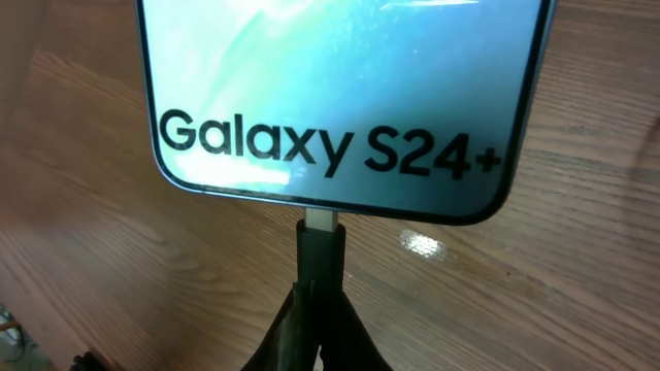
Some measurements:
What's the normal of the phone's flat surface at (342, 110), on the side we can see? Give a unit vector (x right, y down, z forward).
[-0.17, 0.33, -0.93]

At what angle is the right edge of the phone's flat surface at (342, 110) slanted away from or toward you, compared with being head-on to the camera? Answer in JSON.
{"direction": "toward", "degrees": 8}

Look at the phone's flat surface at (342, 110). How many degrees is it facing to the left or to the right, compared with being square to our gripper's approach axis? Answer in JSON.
{"direction": "left", "degrees": 10}

